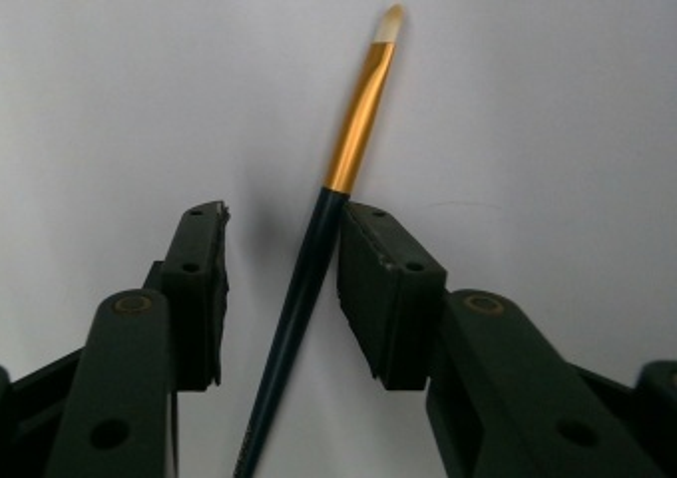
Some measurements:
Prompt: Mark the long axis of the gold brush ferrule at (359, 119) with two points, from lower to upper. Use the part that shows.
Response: (336, 191) and (384, 40)

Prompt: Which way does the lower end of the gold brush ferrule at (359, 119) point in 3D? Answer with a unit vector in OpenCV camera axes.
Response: x=-0.30, y=0.94, z=0.18

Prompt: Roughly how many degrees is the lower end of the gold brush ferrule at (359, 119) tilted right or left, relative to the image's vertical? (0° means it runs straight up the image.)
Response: Left by 18°

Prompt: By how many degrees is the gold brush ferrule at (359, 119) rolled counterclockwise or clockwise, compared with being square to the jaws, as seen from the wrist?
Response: Clockwise by 15°

